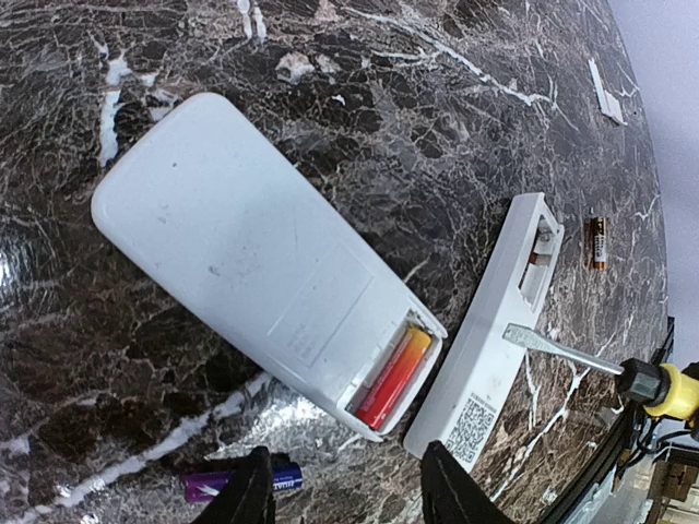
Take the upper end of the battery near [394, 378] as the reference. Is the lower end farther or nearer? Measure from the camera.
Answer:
Nearer.
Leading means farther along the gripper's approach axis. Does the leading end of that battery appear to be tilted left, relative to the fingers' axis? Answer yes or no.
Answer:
No.
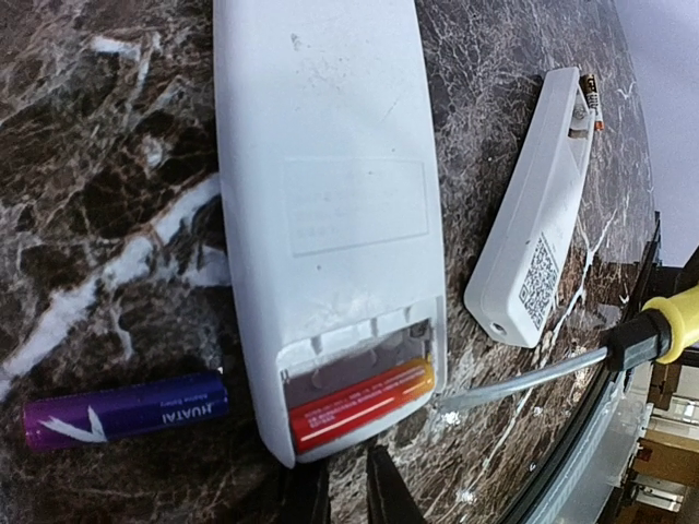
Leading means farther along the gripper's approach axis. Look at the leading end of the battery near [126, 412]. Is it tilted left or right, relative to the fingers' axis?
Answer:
Right.
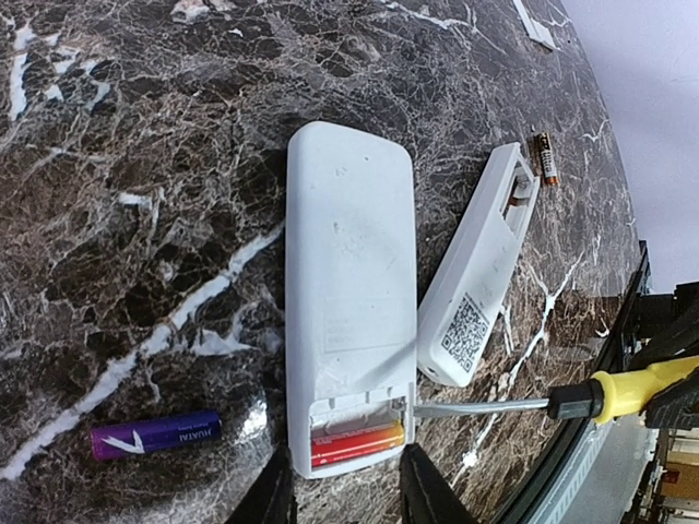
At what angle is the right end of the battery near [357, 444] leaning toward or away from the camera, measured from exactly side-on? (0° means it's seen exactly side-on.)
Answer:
31 degrees away from the camera.
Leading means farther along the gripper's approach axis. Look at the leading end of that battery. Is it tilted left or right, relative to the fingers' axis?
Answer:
Right.
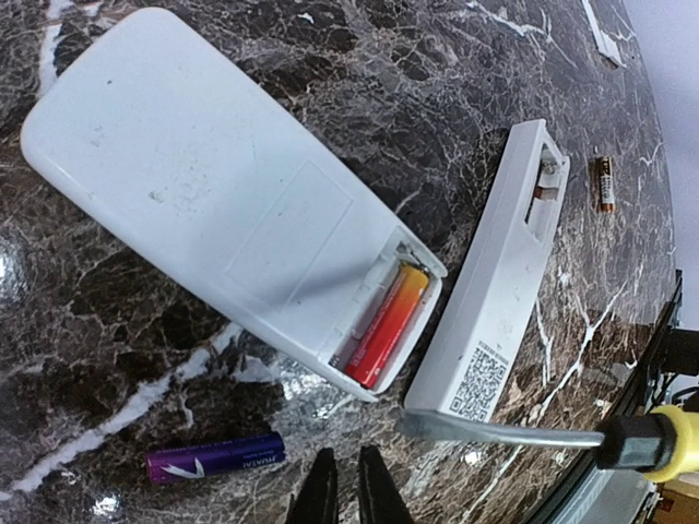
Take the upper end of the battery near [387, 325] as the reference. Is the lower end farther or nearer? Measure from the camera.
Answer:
Nearer.
